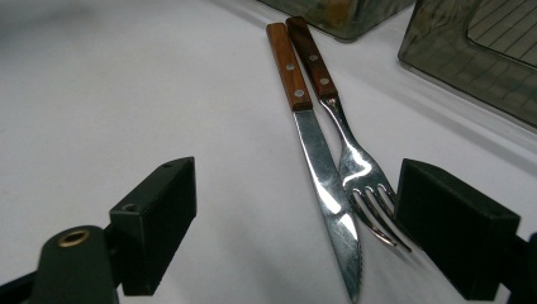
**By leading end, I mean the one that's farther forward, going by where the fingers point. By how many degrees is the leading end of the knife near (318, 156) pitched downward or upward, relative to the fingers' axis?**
up by 37 deg

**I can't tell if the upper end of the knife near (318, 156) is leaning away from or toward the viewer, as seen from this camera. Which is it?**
away

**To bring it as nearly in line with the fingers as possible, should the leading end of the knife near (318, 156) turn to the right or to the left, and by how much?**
turn it right by 12 deg

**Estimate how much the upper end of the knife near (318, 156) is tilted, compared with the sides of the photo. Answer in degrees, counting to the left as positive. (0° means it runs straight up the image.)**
18

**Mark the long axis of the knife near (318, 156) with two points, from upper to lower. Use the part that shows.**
(274, 22) and (365, 300)

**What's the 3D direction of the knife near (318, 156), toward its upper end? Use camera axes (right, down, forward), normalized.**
(-0.17, -0.81, 0.56)

